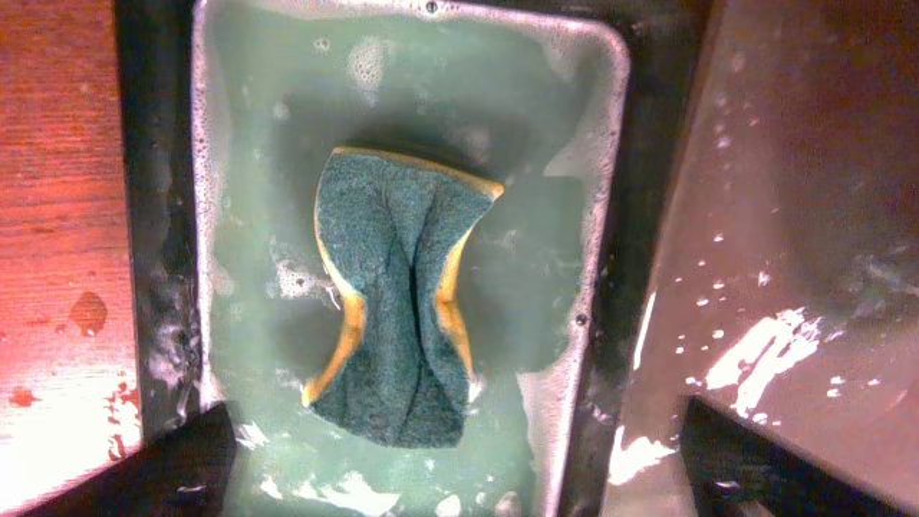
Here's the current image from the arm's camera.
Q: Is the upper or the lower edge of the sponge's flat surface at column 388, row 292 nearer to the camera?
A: upper
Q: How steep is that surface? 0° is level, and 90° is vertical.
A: 2 degrees
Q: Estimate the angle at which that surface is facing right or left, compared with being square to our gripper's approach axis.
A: right by 6 degrees
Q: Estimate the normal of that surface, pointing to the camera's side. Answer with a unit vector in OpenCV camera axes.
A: (0.10, 0.18, -0.98)
